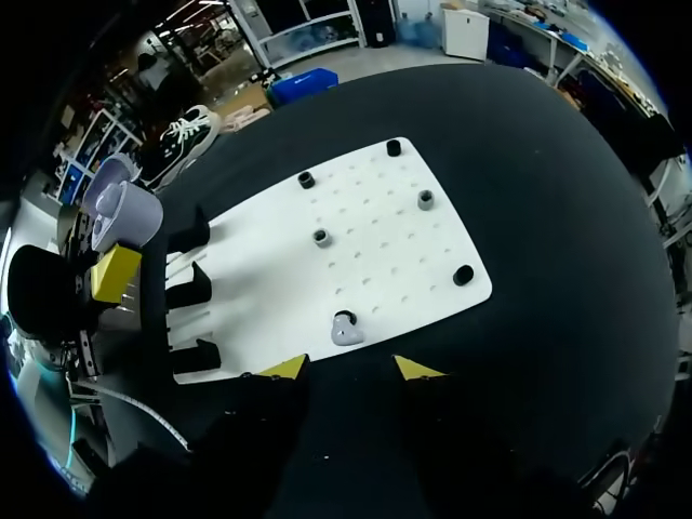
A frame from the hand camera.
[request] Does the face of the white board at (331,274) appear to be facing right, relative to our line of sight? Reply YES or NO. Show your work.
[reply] Normal (right, down, forward): x=-0.24, y=-0.33, z=-0.91
Result: NO
